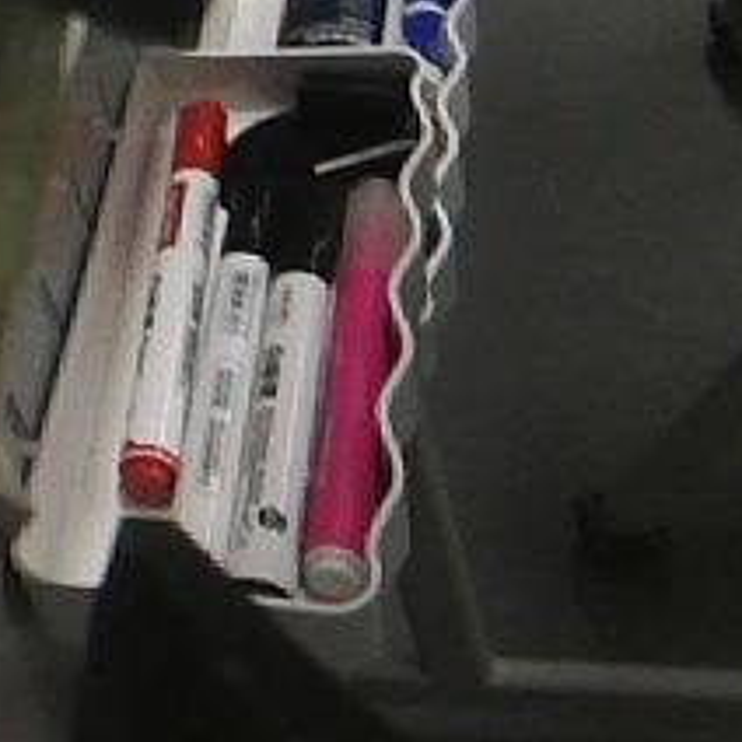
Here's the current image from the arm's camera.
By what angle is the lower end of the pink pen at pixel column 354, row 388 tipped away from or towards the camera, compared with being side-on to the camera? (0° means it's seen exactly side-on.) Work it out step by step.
Ends: lower column 332, row 602; upper column 377, row 179
Axis, upper to lower (right, down, forward): [-0.09, 0.75, -0.66]
Result: Towards by 41 degrees
